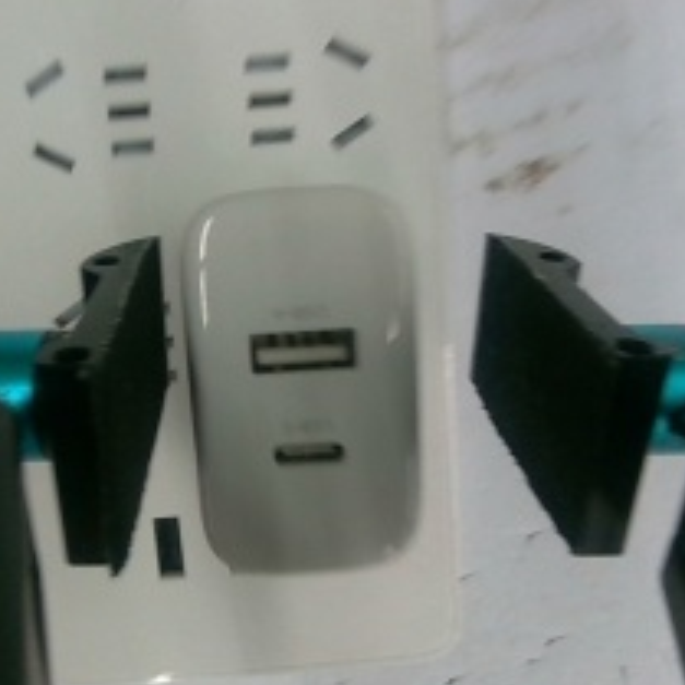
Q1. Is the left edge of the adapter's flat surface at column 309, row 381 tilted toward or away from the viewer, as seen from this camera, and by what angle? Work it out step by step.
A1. Normal (right, down, forward): (0.11, 0.12, -0.99)
Result: Toward the viewer by 4°.

